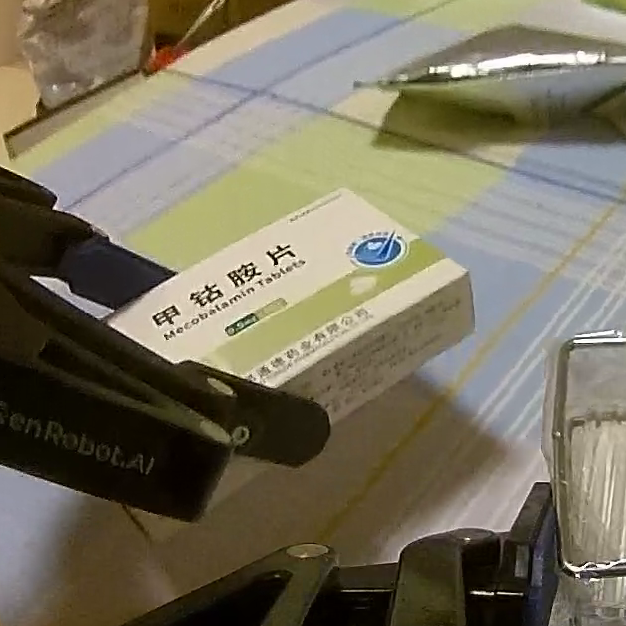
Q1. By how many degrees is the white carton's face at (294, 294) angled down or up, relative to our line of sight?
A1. 51° up.

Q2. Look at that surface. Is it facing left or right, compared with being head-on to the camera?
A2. Left.

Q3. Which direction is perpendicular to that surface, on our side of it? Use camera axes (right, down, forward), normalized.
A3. x=-0.21, y=-0.74, z=-0.64

